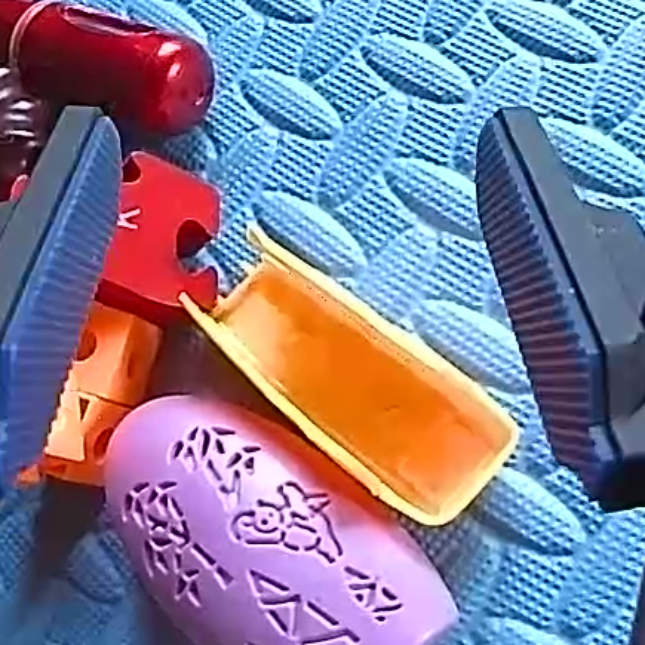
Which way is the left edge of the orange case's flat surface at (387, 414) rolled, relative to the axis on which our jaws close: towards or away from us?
Away
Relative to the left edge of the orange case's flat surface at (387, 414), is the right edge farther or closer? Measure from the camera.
Closer
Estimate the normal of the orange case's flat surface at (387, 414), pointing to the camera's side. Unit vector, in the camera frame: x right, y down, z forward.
(-0.31, -0.07, -0.95)
